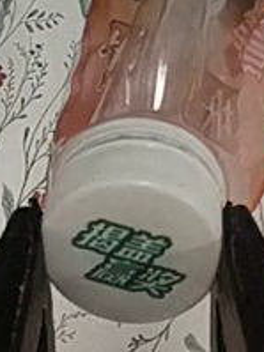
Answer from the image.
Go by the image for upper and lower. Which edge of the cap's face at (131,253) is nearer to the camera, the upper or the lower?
Upper
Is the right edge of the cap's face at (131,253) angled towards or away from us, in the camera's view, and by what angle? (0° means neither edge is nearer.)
6° towards
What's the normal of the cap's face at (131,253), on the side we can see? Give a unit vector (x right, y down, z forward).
(-0.08, 0.55, -0.83)
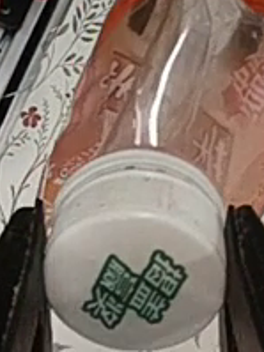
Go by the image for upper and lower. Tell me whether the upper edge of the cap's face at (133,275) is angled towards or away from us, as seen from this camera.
Towards
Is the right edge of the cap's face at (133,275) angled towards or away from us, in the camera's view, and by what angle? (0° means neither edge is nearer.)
1° towards
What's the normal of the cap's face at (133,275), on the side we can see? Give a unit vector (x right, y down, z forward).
(-0.02, 0.39, -0.92)
